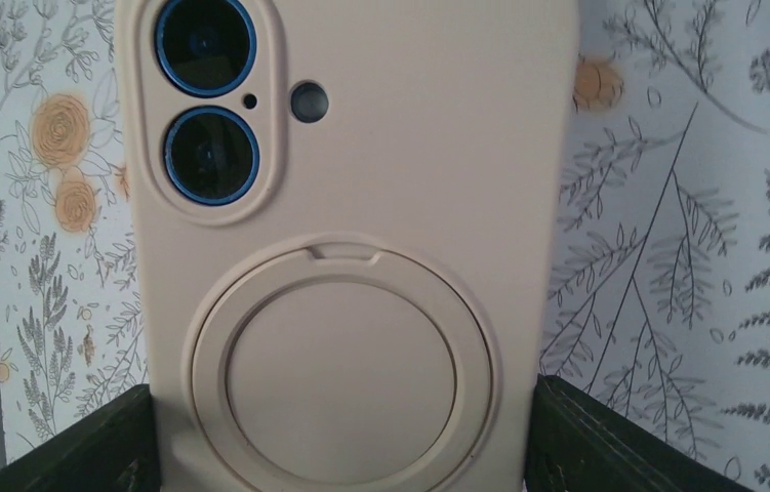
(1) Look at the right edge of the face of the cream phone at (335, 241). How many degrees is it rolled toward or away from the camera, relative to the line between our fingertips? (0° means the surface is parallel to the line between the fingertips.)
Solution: away from the camera by 2°
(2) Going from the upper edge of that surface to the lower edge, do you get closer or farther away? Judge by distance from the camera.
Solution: farther away
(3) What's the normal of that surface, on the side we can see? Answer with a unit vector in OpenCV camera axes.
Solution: [0.10, 0.16, -0.98]
